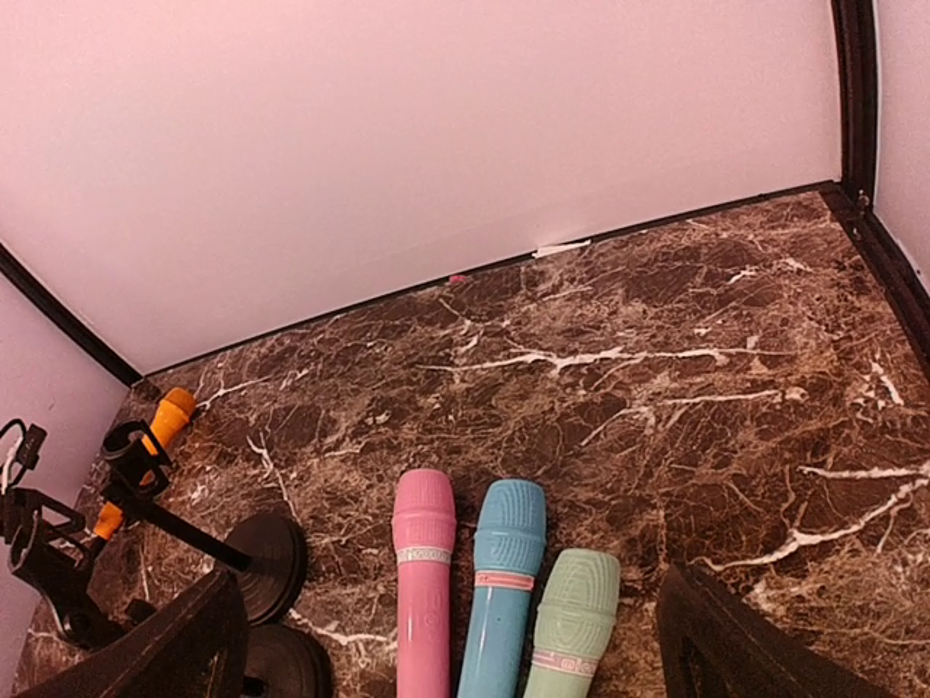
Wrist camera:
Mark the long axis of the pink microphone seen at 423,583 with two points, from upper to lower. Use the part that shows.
426,468 and 422,697
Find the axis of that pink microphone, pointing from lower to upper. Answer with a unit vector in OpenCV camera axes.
(-0.02, -0.79, 0.61)
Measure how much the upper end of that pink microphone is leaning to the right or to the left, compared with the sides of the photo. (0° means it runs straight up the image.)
1 degree to the right
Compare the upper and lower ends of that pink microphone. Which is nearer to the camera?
The lower end
